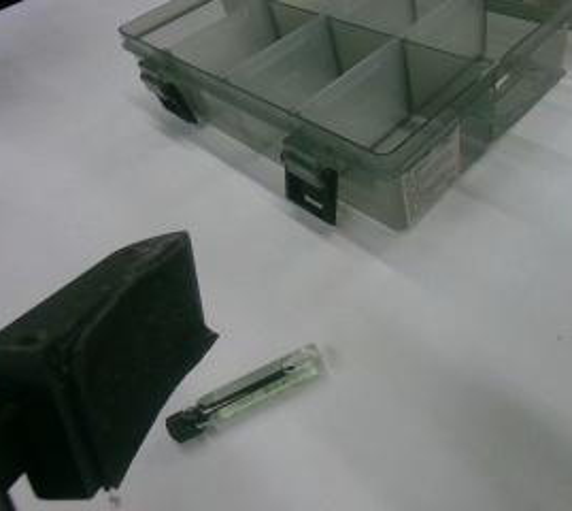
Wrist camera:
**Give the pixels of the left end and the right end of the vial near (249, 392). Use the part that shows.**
(169, 433) and (321, 355)

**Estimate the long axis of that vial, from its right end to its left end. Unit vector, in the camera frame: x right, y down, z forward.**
[-0.90, 0.43, 0.02]

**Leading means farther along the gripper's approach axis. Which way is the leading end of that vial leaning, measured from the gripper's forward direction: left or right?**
Right

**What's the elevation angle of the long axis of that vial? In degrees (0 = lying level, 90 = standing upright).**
0 degrees

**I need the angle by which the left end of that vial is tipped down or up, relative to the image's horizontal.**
27 degrees down

